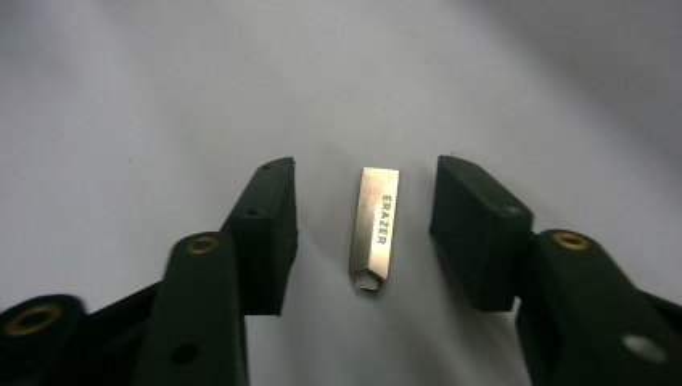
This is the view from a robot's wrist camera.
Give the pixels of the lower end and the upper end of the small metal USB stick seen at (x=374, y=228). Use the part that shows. (x=366, y=290) and (x=381, y=167)
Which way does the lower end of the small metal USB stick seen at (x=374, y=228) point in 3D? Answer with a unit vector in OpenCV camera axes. [-0.14, 0.95, -0.27]
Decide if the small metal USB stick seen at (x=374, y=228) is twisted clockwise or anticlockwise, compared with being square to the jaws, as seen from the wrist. Clockwise
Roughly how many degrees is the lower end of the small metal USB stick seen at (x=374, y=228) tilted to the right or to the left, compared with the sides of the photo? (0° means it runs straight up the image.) 7 degrees left
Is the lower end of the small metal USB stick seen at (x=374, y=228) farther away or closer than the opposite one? Closer
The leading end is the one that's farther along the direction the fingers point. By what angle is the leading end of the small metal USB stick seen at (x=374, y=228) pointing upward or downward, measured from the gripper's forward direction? 57 degrees up
